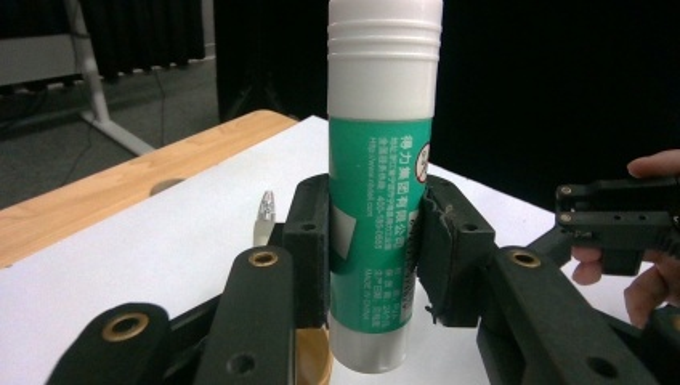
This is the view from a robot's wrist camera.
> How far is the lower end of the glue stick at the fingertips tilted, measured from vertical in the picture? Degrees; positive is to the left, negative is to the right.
3
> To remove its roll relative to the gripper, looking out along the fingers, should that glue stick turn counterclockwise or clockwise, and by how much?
turn it CCW by 2°
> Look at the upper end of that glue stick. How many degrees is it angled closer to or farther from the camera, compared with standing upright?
farther by 19°
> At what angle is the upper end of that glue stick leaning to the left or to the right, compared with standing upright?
left by 13°
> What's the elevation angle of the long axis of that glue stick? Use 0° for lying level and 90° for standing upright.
67°
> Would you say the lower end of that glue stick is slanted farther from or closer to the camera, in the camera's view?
farther
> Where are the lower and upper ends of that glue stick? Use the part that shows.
(367, 372) and (390, 0)
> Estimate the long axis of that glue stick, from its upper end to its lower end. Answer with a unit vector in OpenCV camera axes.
(-0.03, 0.97, 0.25)
